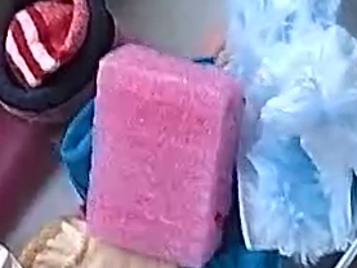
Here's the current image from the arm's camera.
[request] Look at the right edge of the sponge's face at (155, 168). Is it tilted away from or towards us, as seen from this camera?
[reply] Towards.
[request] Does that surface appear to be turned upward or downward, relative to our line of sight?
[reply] Down.
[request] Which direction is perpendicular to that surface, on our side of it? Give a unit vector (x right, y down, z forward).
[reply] (-0.39, 0.31, -0.87)
